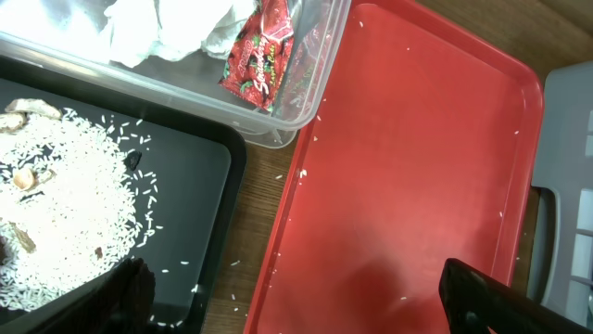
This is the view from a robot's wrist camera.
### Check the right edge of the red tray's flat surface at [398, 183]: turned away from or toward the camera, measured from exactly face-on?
Away.

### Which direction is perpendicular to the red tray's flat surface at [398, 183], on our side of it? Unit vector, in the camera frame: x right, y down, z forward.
x=0.29, y=-0.04, z=-0.96

